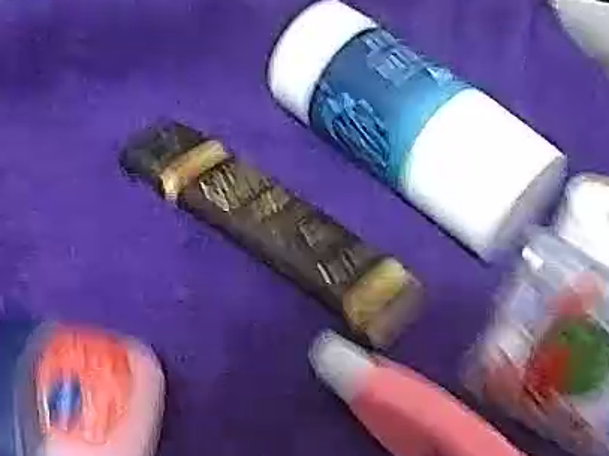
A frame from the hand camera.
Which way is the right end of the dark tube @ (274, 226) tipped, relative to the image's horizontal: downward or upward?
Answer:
down
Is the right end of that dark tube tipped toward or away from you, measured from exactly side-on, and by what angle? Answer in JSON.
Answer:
{"direction": "toward", "degrees": 22}
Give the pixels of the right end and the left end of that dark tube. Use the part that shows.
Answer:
(408, 326) and (135, 131)
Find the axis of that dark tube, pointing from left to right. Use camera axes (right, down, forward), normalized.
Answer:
[0.77, 0.55, -0.34]
